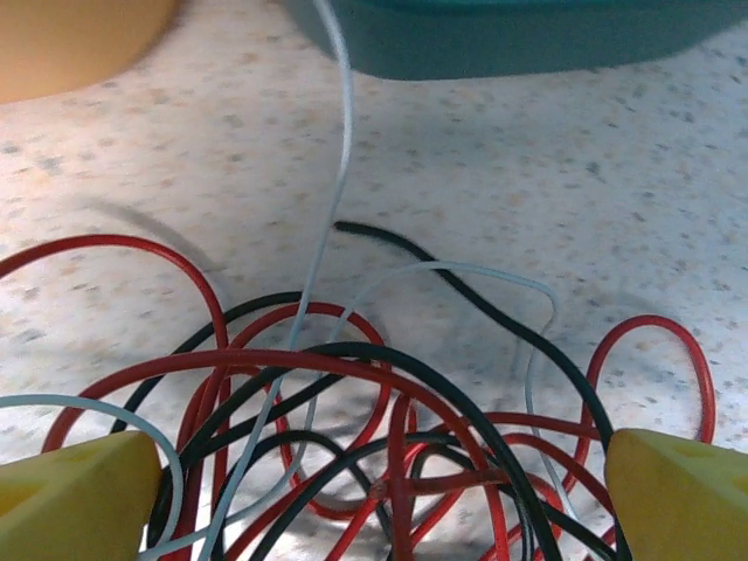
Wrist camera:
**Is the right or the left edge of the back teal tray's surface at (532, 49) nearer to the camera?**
left

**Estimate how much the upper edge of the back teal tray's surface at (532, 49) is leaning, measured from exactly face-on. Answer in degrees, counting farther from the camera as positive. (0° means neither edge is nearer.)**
-78

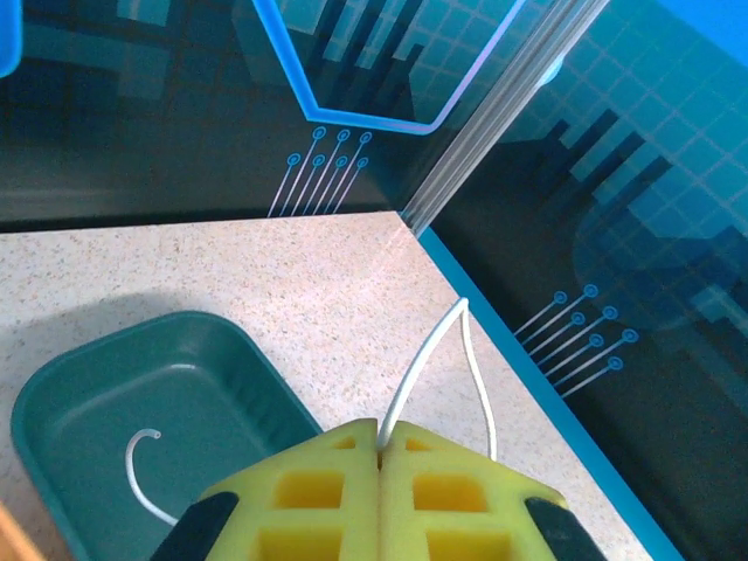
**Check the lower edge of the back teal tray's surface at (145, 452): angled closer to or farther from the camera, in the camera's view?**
closer

